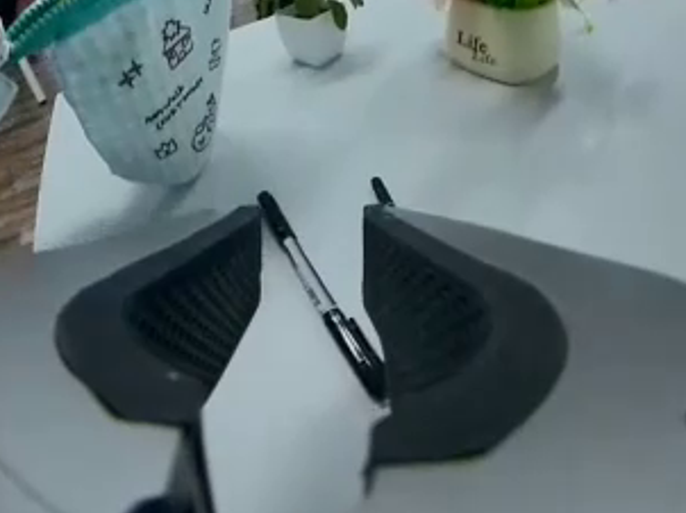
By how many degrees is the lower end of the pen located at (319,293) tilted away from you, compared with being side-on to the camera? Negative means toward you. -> -28
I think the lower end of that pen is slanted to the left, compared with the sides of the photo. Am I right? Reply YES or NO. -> NO
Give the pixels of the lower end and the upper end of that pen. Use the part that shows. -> (391,397) and (260,193)
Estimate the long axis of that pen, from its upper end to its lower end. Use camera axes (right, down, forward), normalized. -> x=0.53, y=0.71, z=-0.46
